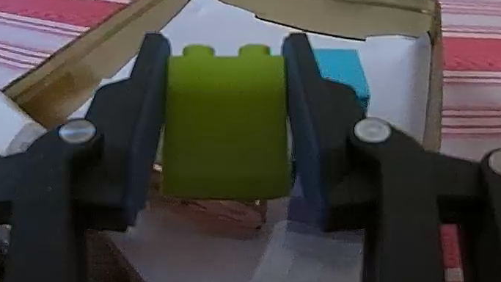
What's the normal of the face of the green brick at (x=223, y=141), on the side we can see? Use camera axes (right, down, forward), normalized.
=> [0.04, 0.05, -1.00]
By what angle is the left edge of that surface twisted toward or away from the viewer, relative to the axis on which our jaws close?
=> Away from the viewer by 2 degrees.
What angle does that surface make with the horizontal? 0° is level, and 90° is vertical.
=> 49 degrees.
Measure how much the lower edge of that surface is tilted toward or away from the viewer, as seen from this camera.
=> Away from the viewer by 3 degrees.
